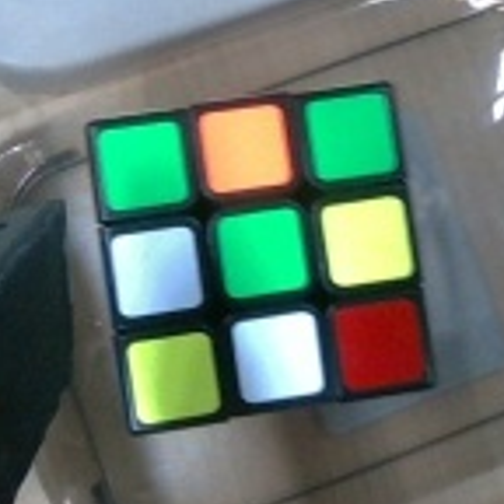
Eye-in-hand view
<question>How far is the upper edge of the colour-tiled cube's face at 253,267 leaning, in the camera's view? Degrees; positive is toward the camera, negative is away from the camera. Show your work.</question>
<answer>Normal (right, down, forward): (0.02, -0.03, -1.00)
Result: -1</answer>
